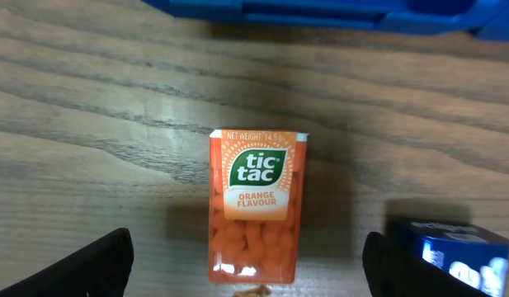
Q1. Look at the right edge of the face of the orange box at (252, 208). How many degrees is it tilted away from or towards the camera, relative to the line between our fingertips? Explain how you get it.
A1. Normal (right, down, forward): x=0.03, y=0.14, z=-0.99
Line between the fingertips: x=1.00, y=0.01, z=-0.02
Result: 3° away from the camera

